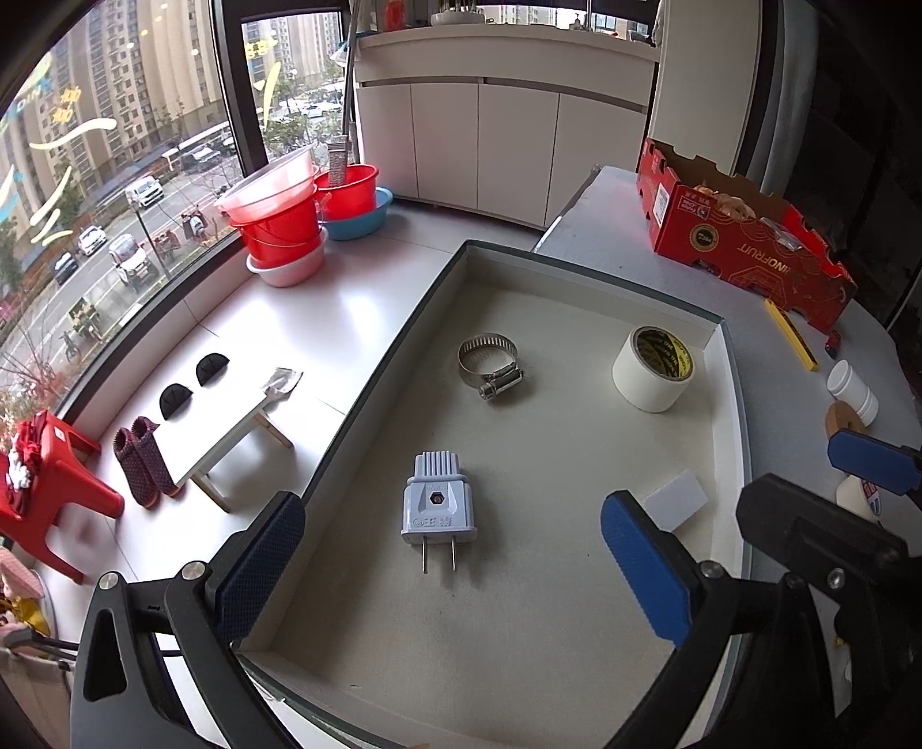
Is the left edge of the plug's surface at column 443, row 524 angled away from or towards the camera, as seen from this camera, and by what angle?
away from the camera by 4 degrees
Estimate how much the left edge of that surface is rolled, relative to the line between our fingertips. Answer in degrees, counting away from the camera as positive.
4
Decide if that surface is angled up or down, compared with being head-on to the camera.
up
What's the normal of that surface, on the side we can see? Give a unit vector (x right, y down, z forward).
[-0.03, -0.71, -0.70]
